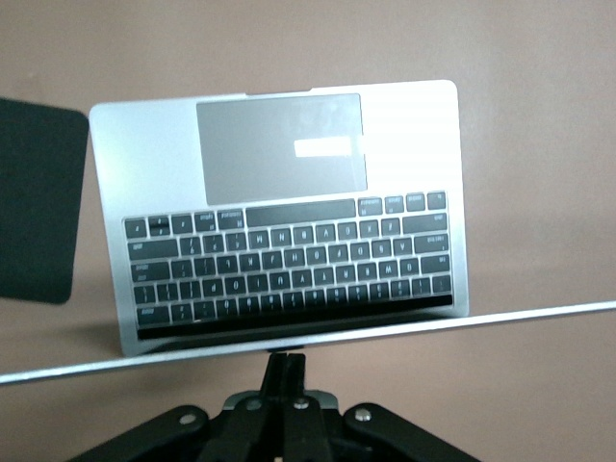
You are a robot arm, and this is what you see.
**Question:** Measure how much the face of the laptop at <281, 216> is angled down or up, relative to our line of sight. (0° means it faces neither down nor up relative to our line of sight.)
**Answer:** down by 2°

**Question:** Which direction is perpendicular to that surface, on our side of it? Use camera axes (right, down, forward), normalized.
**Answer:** (0.08, 0.07, -0.99)

